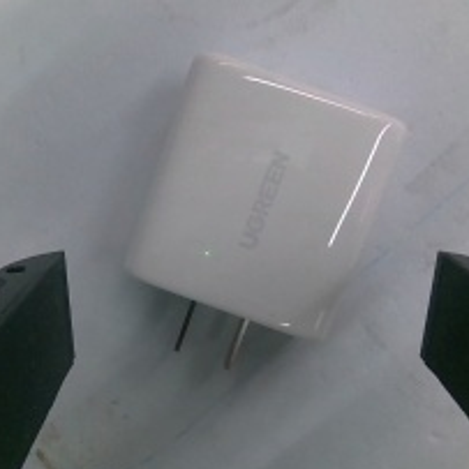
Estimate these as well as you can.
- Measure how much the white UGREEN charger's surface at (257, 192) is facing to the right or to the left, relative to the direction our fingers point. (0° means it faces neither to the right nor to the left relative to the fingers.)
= 1° left
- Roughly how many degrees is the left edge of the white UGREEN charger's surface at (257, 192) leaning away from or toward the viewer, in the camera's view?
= 5° toward
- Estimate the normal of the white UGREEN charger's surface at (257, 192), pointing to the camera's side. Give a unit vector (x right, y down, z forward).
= (0.04, 0.03, -1.00)
